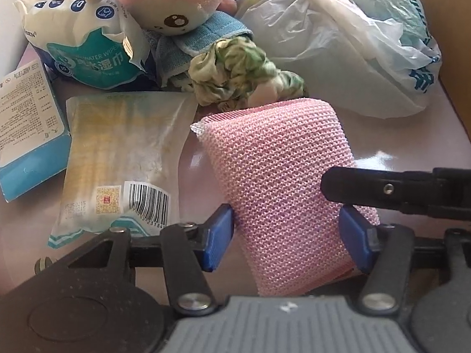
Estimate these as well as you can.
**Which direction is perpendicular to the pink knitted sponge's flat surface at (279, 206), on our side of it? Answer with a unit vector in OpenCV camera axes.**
(0.14, -0.09, -0.99)

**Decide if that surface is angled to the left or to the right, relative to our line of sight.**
to the right

